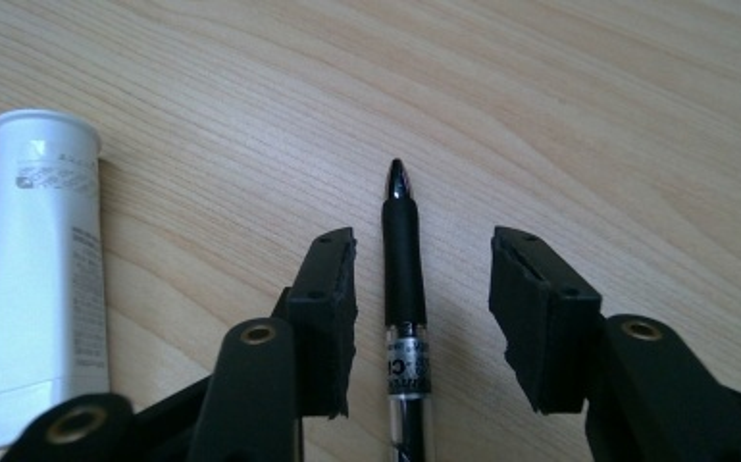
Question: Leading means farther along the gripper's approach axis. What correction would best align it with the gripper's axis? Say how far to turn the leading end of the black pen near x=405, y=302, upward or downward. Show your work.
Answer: Ends: upper x=396, y=160; lower x=415, y=461
Axis, lower to upper (right, down, forward): [-0.03, -0.92, 0.39]
Fingers: [0.04, -0.31, 0.95]
Result: turn it 49° down

